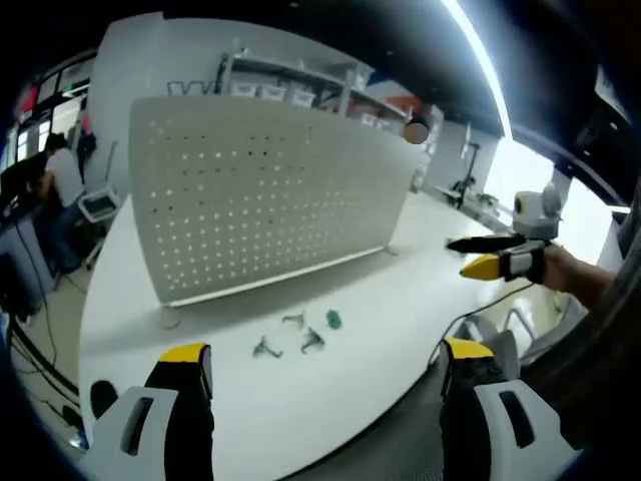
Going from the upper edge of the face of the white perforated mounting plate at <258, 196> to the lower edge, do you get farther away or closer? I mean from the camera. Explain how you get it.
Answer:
Normal (right, down, forward): (0.59, 0.50, -0.64)
Result: Farther away.
